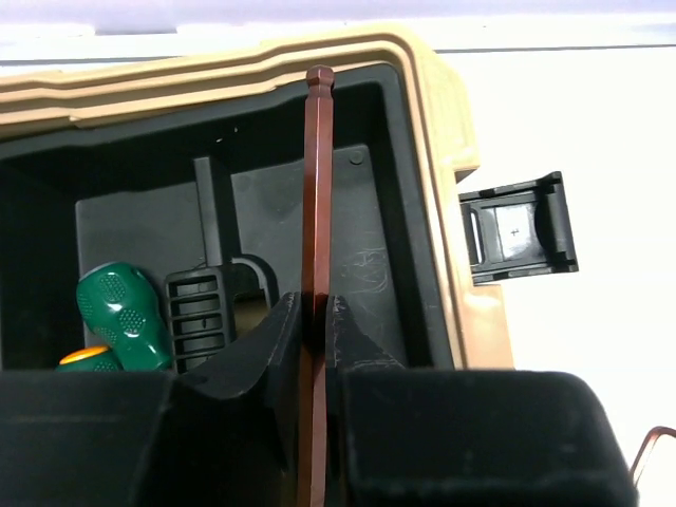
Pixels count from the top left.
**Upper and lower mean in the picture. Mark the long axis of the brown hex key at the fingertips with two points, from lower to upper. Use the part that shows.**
308,506 and 322,66

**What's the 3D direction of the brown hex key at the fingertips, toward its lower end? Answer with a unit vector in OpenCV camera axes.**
[-0.03, 1.00, -0.07]

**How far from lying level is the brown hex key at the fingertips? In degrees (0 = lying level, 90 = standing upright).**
2 deg.

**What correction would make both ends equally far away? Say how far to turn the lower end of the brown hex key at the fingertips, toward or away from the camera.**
0 deg.

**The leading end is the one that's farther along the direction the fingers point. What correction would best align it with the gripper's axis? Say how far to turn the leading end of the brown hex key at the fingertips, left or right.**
Turn it 2 deg left.

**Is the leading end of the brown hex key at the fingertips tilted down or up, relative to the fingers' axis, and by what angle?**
36 deg up.

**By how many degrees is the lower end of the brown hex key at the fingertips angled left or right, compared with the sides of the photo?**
2 deg left.

